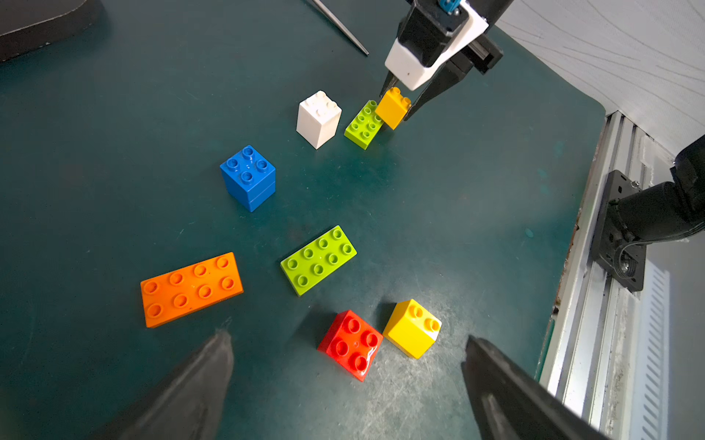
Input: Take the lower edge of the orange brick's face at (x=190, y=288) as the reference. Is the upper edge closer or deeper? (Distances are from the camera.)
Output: deeper
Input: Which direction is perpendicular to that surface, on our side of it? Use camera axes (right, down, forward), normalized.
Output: x=0.25, y=-0.38, z=-0.89
